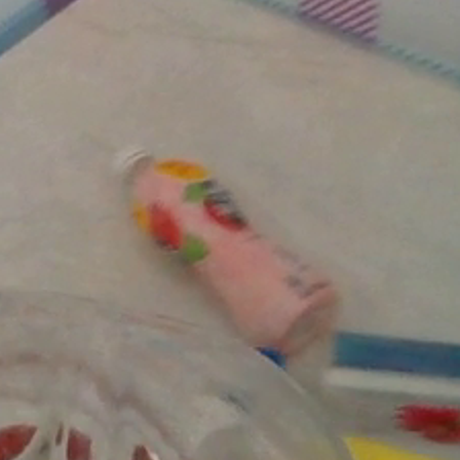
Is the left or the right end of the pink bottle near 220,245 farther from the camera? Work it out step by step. Ends: left 125,154; right 321,343
Axis, right to left (right, down, forward): [-0.64, -0.61, 0.46]
Result: The left end
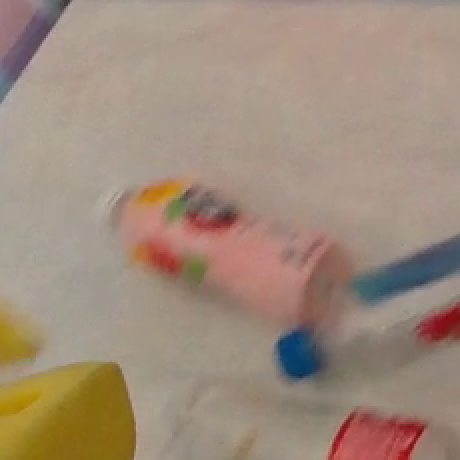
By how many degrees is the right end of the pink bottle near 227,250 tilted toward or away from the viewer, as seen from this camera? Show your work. Ends: right 339,301; left 112,197
Axis, left to right (right, down, forward): [0.73, 0.34, -0.59]
Result: Toward the viewer by 37 degrees
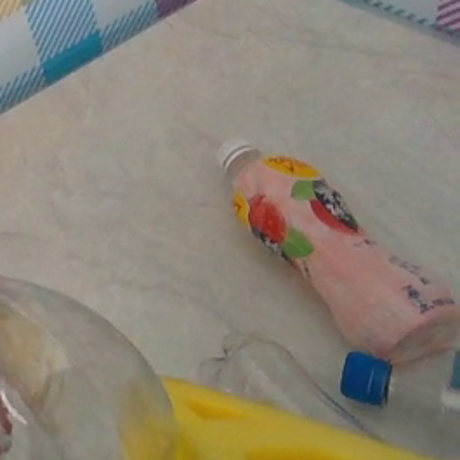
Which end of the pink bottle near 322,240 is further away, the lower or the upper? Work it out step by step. Ends: lower 434,356; upper 227,142
Axis, upper to lower (right, down, forward): [0.52, 0.69, -0.51]
Result: The upper end
